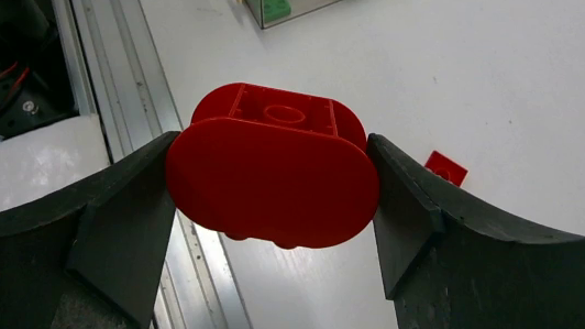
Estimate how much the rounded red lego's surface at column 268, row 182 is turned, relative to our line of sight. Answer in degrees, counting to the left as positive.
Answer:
8
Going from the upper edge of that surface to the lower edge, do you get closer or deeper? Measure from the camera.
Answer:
Deeper.
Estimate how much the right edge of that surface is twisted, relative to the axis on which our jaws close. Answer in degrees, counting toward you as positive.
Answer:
4
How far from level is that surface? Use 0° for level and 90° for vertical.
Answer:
44°.
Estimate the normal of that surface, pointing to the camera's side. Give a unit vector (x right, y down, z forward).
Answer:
[-0.07, 0.42, -0.91]
